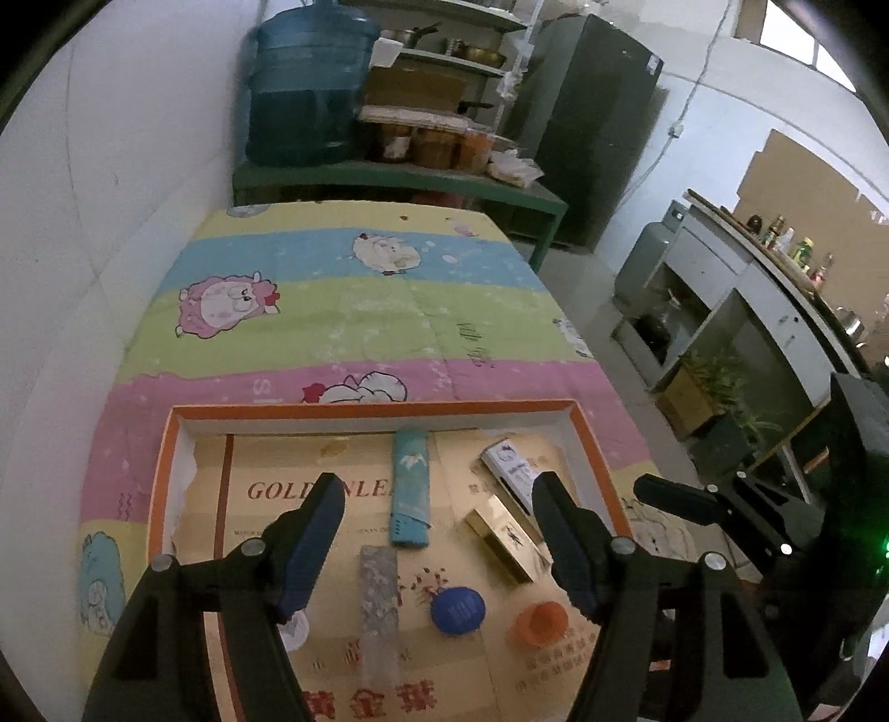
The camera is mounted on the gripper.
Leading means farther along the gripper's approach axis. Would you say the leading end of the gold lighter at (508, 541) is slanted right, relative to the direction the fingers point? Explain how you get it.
Ends: upper (477, 504); lower (540, 577)
Axis, lower to upper (right, down, forward): x=-0.61, y=-0.66, z=0.44
Fingers: x=-0.02, y=-0.19, z=0.98
Result: no
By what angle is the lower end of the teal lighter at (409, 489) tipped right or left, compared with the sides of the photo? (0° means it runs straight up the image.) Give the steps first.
Ends: lower (409, 548); upper (411, 429)
Result: 1° left
